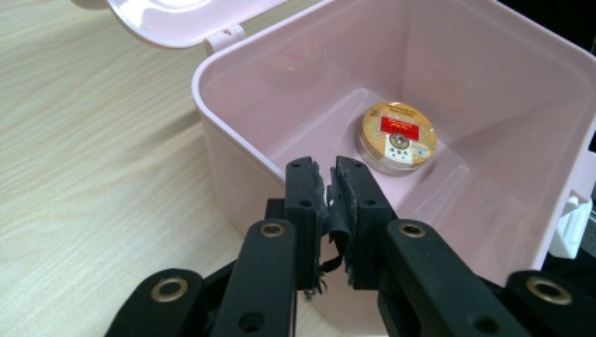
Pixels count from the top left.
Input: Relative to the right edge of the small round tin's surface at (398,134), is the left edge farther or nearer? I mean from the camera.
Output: nearer
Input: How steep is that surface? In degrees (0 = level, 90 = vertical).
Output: 3 deg
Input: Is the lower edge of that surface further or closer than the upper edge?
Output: closer
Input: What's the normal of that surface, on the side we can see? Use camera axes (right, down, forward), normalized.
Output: (0.10, -0.49, -0.87)
